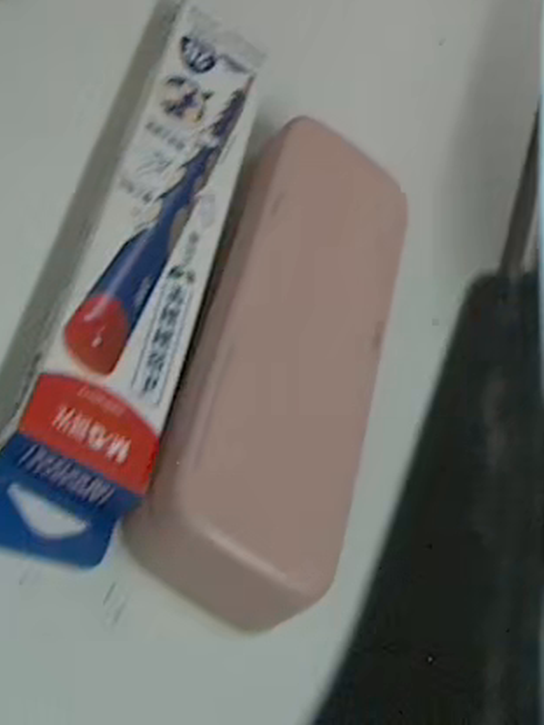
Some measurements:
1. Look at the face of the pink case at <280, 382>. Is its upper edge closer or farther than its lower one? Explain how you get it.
Normal (right, down, forward): x=0.55, y=-0.37, z=-0.75
Result: Farther
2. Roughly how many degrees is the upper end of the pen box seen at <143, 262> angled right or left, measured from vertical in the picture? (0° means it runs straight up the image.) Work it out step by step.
Ends: upper <226, 16>; lower <43, 558>
Result: Right by 19°
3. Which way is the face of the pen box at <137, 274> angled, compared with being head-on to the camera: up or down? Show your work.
Normal (right, down, forward): x=0.55, y=-0.38, z=-0.74
Result: Up
